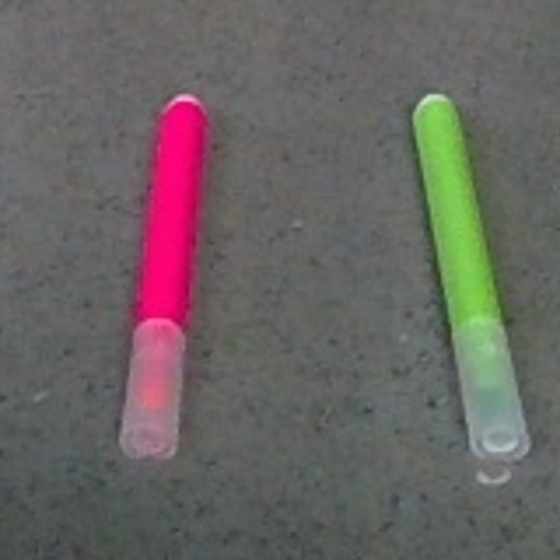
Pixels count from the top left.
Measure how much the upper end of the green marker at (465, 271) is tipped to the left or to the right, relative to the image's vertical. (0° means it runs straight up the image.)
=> to the left by 12°
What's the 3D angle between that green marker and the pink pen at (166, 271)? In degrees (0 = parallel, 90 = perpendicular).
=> 4°
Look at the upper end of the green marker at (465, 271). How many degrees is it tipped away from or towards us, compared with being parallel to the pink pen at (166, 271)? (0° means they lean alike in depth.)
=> 0°
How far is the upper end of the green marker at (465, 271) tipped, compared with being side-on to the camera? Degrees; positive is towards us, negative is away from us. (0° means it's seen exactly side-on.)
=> -41
